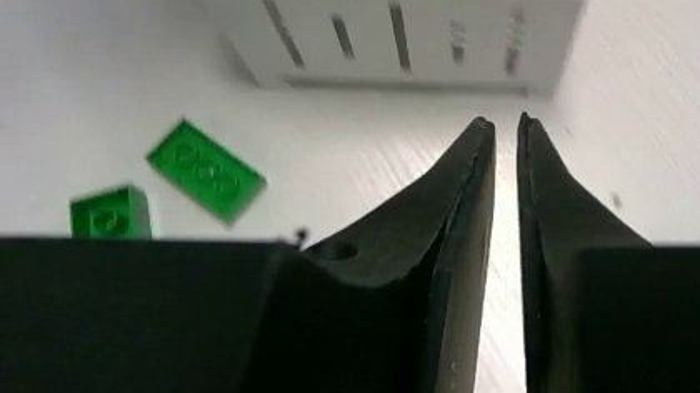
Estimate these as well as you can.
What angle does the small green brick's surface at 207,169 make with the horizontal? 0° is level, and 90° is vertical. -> 2°
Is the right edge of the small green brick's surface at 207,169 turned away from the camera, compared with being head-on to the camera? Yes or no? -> no
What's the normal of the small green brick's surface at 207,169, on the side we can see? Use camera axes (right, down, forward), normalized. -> x=-0.20, y=-0.23, z=-0.95
